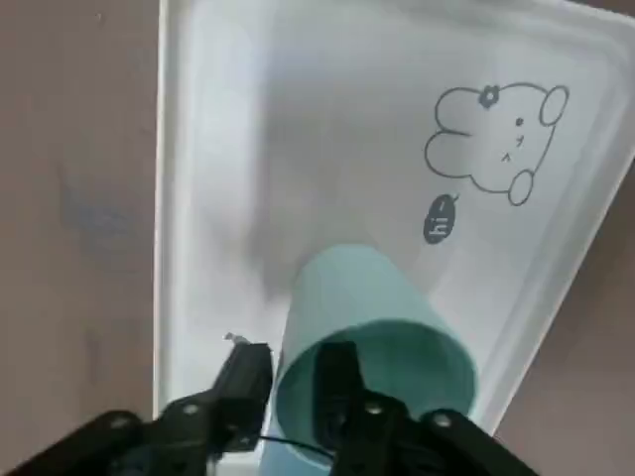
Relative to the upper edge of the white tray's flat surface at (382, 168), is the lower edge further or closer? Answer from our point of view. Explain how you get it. Normal (right, down, forward): [0.07, 0.39, -0.92]
Result: Further.
